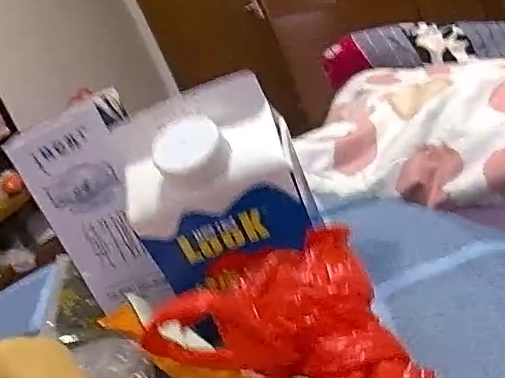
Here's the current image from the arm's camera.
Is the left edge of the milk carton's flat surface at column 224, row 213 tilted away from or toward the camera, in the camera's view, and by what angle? 2° away
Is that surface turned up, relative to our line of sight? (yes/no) no
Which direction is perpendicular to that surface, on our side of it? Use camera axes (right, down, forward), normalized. (0.01, 0.40, -0.92)
